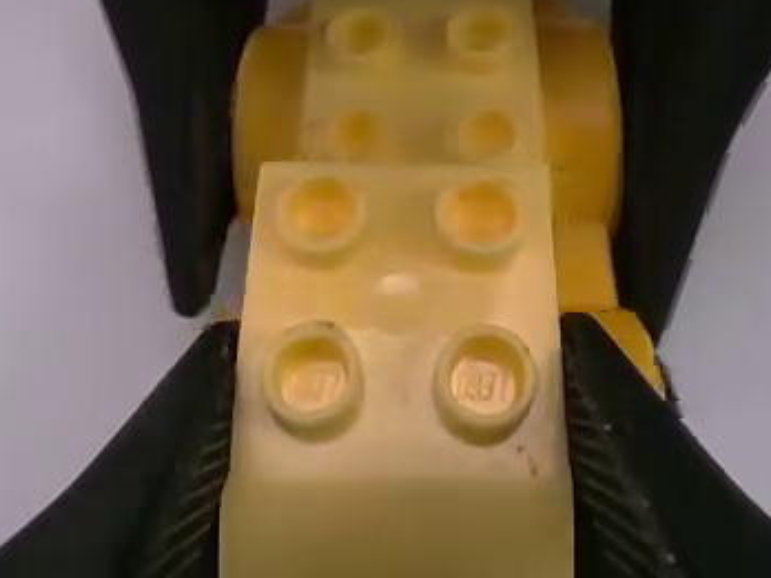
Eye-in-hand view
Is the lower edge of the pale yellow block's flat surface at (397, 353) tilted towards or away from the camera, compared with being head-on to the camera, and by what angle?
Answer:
16° towards the camera.
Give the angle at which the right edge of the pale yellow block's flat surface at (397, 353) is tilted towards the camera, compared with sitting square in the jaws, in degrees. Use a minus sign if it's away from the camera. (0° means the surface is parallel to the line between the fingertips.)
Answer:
0
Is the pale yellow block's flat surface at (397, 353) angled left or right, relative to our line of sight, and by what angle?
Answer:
1° left.
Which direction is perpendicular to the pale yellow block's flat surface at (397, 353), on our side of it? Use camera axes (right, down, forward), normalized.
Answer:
x=-0.03, y=-0.34, z=-0.94
